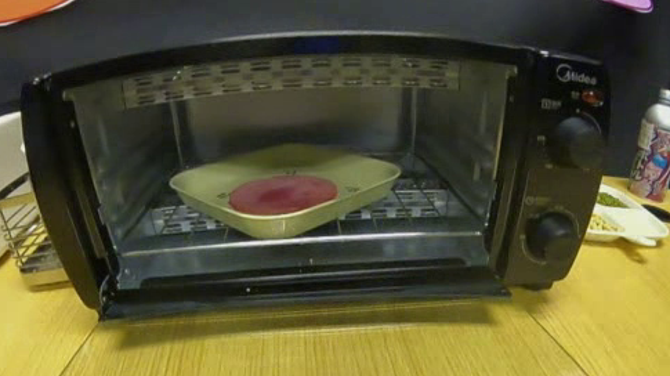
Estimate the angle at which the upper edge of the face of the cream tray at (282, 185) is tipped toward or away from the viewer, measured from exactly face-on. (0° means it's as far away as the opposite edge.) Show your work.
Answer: Normal (right, down, forward): [-0.02, -0.90, -0.44]
Result: 64° away.
